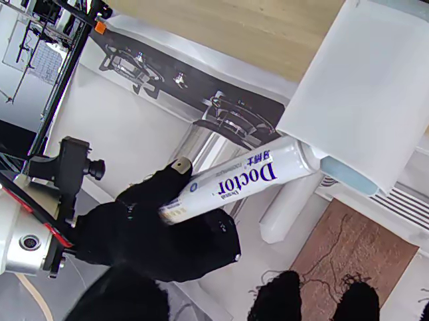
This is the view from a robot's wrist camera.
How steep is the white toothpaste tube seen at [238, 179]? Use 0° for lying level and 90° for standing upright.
46 degrees
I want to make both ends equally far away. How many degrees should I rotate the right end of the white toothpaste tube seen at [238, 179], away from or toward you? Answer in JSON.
{"turn": "away", "degrees": 33}
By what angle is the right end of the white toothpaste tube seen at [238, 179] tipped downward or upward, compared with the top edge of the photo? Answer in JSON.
{"direction": "up", "degrees": 24}
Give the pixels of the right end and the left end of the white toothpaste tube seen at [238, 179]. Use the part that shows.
[313, 146] and [160, 214]
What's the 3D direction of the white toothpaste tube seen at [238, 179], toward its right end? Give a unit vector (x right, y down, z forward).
(0.74, -0.38, -0.55)
